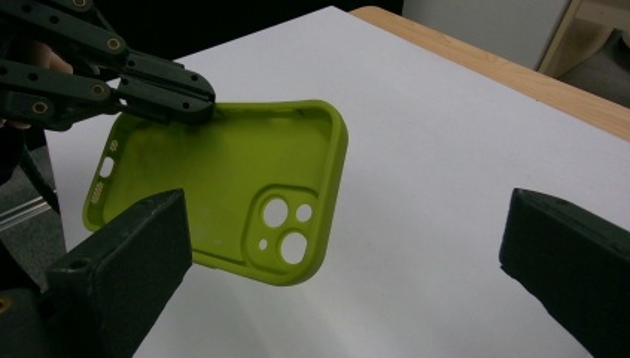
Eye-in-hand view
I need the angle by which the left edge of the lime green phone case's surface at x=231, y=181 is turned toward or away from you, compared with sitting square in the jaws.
26° away from me

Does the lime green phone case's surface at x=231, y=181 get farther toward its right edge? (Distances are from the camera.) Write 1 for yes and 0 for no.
0

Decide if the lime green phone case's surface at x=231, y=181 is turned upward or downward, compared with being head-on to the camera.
Upward

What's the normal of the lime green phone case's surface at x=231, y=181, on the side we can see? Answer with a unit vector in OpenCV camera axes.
(-0.42, -0.26, -0.87)

